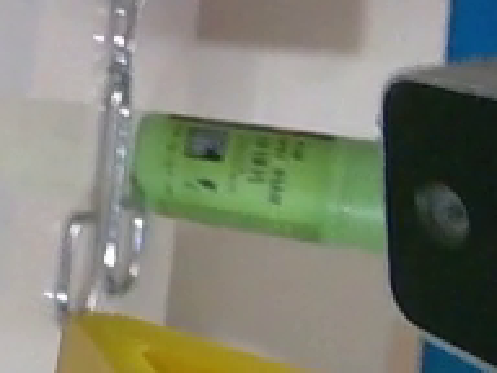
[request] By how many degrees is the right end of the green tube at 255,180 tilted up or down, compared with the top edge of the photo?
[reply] down by 8°
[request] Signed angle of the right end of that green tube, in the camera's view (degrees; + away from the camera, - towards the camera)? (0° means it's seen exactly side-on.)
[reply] -8
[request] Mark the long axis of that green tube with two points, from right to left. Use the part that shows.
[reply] 390,200 and 132,162
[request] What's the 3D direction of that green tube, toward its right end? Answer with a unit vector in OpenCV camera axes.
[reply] (0.98, 0.12, -0.14)
